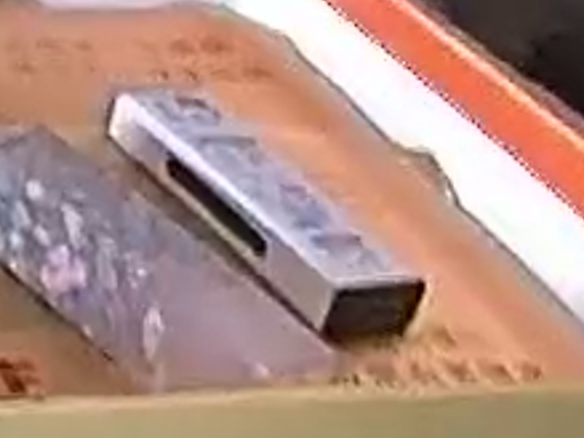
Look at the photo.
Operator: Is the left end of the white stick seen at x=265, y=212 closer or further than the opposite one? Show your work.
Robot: Ends: left x=121, y=93; right x=404, y=335
Axis, right to left (right, down, forward): [-0.63, -0.53, 0.58]
Result: Further
